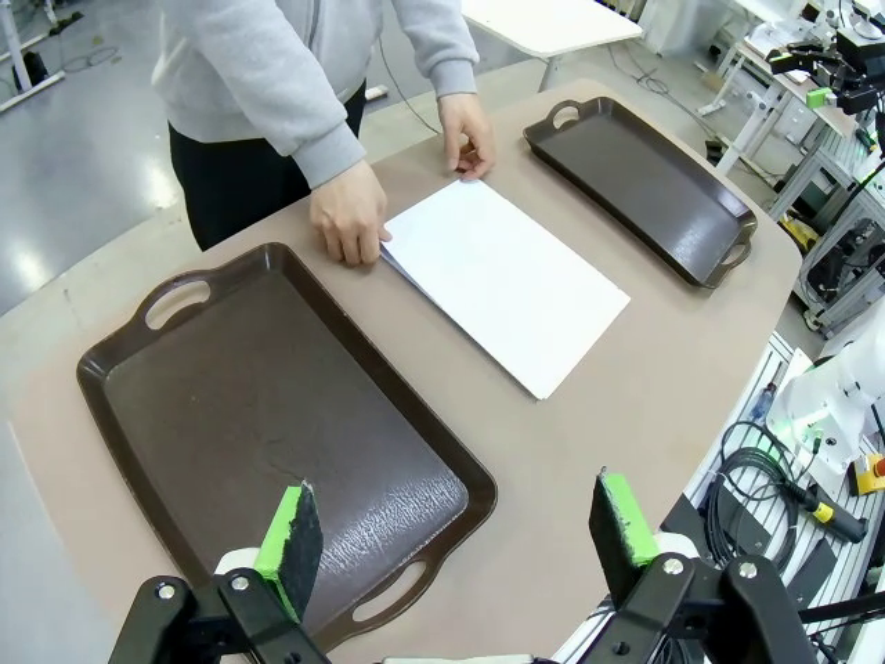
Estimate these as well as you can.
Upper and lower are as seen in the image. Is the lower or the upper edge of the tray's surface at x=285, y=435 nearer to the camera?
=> lower
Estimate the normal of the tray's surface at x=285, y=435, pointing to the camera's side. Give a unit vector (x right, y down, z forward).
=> [0.17, -0.50, -0.85]
